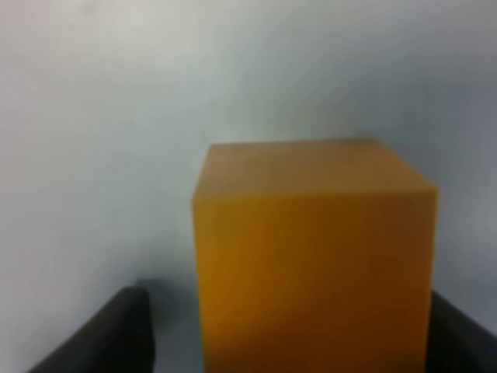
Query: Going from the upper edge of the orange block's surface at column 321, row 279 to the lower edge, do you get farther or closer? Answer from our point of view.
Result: farther
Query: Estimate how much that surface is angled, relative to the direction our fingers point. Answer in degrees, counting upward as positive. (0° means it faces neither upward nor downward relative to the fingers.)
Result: 6
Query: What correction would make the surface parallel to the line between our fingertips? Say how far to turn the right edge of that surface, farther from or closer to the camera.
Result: 0 deg
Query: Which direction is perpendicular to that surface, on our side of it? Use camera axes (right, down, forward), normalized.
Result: (0.03, 0.29, -0.96)
